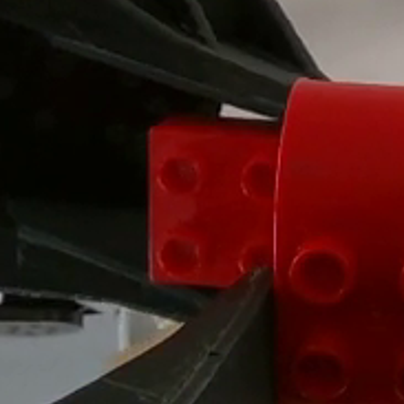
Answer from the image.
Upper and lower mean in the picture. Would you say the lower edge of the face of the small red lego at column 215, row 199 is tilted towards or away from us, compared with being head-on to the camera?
away
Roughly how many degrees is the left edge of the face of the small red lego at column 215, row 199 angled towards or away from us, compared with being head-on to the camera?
20° away
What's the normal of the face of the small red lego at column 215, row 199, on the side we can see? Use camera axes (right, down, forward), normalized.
[-0.34, 0.23, -0.91]
